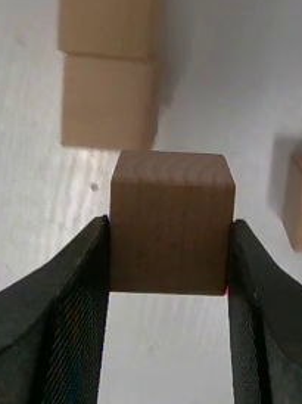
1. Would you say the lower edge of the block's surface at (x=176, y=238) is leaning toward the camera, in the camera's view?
Nope.
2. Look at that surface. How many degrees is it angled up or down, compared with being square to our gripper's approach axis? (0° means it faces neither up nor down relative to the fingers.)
39° up.
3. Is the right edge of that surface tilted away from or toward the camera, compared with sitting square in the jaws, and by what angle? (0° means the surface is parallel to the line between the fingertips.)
2° away from the camera.
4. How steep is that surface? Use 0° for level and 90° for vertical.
4°.
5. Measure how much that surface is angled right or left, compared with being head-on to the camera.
1° left.
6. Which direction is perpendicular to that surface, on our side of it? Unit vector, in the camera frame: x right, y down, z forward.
x=-0.05, y=0.27, z=-0.96
